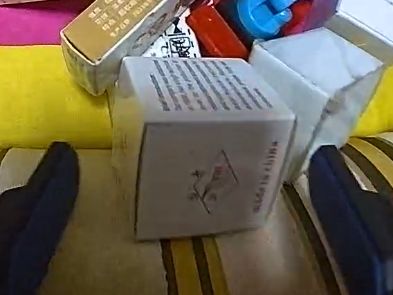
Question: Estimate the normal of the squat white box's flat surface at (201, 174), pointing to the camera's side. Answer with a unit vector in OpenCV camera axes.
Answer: [0.24, 0.53, -0.81]

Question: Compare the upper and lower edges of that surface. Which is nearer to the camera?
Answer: the upper edge

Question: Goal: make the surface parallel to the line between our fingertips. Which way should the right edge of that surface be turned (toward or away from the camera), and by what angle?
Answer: turn it toward the camera by 13 deg

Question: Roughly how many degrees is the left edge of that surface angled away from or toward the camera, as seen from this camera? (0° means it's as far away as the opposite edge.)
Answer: toward the camera by 18 deg

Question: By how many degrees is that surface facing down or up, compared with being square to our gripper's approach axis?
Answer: down by 3 deg

